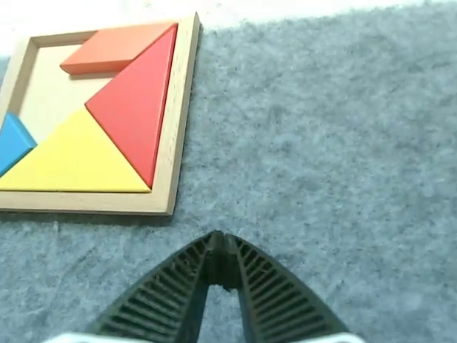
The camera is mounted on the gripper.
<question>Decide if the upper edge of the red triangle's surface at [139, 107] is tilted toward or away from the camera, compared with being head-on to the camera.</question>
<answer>away from the camera</answer>
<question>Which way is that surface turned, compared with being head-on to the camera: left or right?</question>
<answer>left</answer>
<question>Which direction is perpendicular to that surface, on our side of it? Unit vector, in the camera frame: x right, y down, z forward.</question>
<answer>(-0.24, -0.32, -0.92)</answer>
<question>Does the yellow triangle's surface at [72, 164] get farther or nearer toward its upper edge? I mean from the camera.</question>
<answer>farther</answer>
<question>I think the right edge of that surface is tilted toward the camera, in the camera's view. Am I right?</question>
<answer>yes</answer>
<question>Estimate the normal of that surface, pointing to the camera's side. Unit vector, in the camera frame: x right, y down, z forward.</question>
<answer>(-0.25, -0.31, -0.92)</answer>
